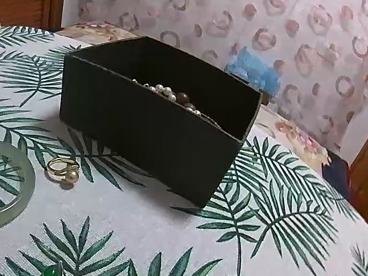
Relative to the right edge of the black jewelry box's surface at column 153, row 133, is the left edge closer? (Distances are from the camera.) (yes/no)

No.

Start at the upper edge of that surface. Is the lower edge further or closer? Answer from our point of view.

Further.

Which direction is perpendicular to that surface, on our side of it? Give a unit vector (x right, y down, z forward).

x=-0.37, y=0.37, z=-0.85

